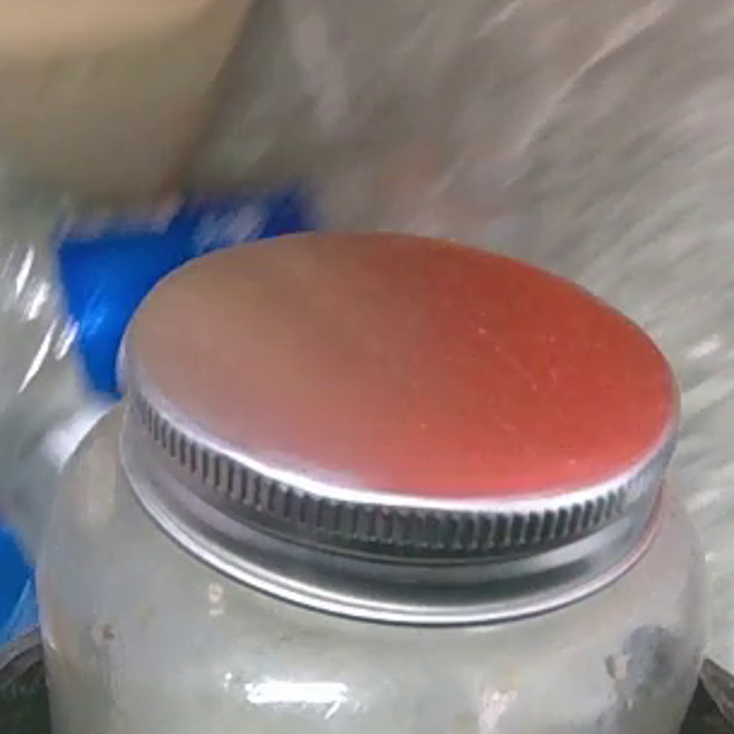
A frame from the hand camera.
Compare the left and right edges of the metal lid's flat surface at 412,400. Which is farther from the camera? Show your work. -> Normal (right, down, forward): x=0.09, y=-0.86, z=-0.50
Result: The right edge.
